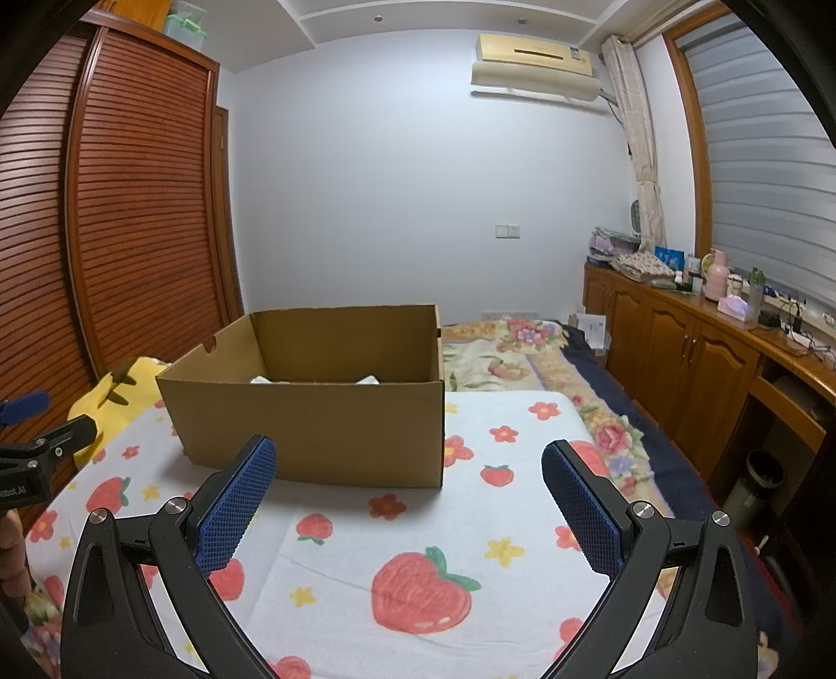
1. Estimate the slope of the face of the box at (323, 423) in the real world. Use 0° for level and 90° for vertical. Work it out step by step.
Normal (right, down, forward): [-0.02, 0.40, -0.92]
Up: [-0.03, -0.93, -0.37]
Result: 88°
